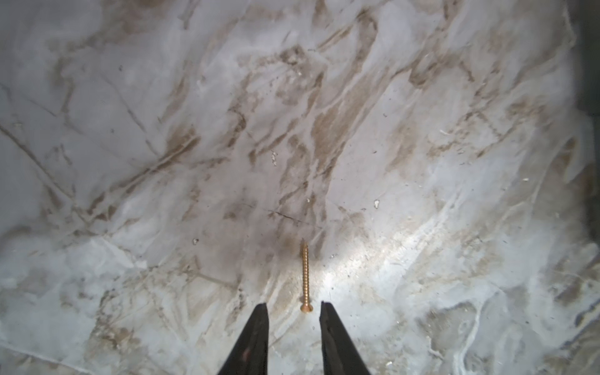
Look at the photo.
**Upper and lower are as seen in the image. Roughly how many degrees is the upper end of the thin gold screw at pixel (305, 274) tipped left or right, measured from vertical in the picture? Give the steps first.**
Ends: upper (304, 240); lower (306, 312)
Result: 2° left

